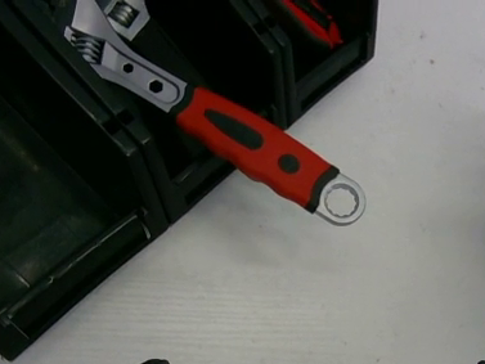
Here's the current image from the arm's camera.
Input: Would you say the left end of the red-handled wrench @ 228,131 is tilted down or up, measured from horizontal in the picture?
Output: Up.
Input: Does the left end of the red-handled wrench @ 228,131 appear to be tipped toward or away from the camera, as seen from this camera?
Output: Away from the camera.
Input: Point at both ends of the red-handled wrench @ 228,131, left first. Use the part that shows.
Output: 63,29 and 361,214
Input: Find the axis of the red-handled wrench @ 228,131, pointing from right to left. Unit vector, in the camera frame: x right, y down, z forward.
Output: x=-0.83, y=-0.50, z=0.25
